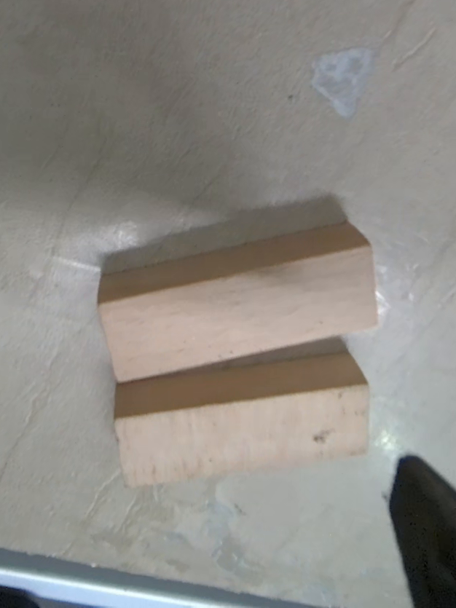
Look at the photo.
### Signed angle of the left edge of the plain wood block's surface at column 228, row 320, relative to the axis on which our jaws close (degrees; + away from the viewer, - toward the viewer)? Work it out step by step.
Normal (right, down, forward): (0.16, 0.51, -0.84)
Line between the fingertips: (0.99, -0.02, 0.13)
Result: -2

